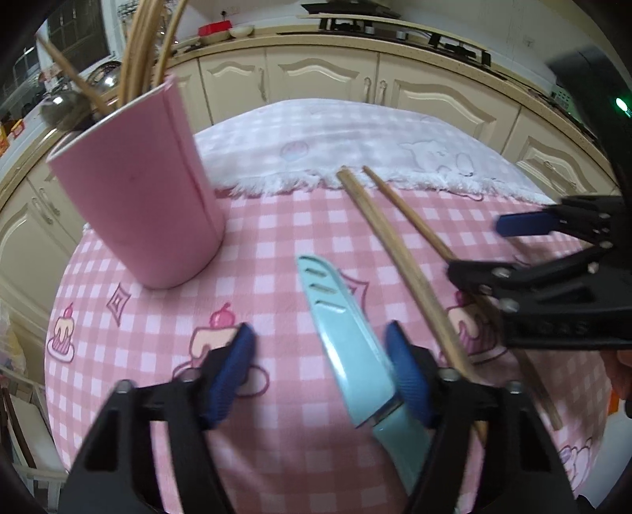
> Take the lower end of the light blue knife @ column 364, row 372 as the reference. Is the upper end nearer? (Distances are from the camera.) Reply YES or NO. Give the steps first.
Ends: upper column 304, row 253; lower column 424, row 486
Axis, lower to upper (right, down, forward): (-0.38, -0.70, 0.61)
Result: NO
